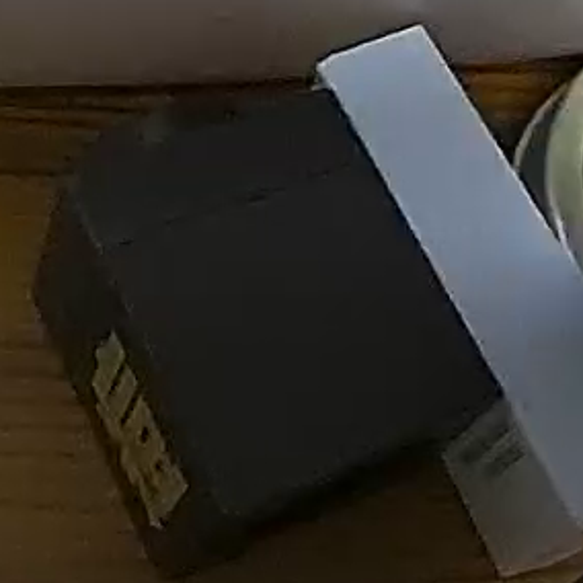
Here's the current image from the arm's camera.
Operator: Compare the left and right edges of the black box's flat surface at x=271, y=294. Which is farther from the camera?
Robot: Right
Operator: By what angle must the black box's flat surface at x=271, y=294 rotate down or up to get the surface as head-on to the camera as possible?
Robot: Turn it 21° down
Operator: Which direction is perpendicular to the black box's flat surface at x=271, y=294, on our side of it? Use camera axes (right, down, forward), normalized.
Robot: (0.27, -0.35, -0.90)
